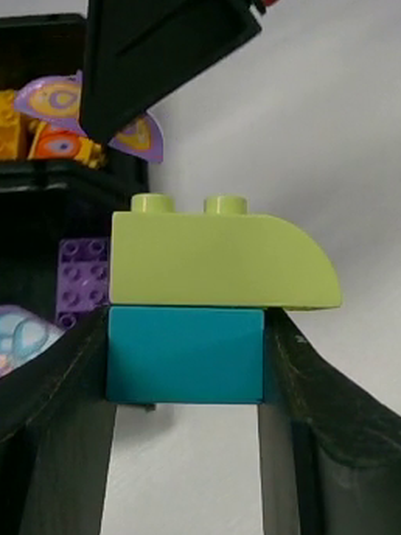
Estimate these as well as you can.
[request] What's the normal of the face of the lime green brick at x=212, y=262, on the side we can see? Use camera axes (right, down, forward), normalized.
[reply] x=0.01, y=-0.07, z=-1.00
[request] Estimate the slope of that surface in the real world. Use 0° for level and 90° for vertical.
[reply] 20°
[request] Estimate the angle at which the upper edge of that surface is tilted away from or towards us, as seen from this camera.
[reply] away by 5°
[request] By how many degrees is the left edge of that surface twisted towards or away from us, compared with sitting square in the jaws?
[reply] towards by 2°
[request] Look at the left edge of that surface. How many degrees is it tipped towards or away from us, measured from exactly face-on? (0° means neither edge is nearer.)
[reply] towards by 2°
